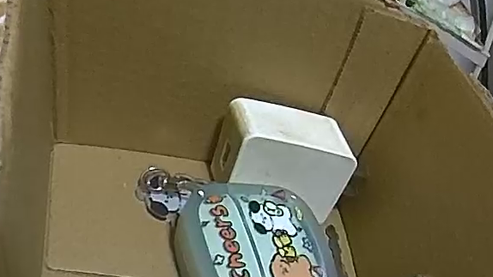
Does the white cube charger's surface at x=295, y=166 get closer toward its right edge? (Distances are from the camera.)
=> no
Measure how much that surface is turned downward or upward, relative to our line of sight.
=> 41 degrees downward
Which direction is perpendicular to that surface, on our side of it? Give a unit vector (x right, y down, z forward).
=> [0.15, 0.60, -0.79]
